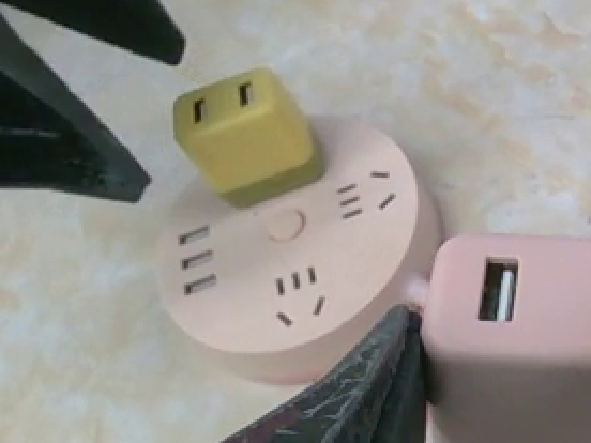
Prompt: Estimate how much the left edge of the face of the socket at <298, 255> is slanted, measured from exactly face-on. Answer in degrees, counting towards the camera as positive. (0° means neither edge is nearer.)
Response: -27

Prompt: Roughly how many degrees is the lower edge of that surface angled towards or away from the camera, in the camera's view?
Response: towards by 31 degrees

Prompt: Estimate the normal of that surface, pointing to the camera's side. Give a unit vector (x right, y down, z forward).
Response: (-0.40, -0.50, -0.76)

